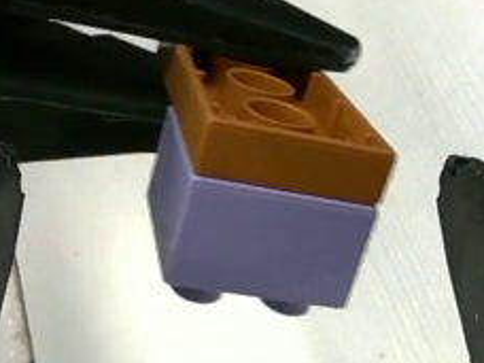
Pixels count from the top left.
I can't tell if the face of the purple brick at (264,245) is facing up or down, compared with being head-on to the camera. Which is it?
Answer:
down
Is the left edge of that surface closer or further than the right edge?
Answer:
closer
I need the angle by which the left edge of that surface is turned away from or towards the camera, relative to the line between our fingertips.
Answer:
towards by 7 degrees
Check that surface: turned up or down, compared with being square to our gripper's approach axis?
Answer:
up
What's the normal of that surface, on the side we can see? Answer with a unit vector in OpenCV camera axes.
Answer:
x=0.13, y=0.37, z=-0.92
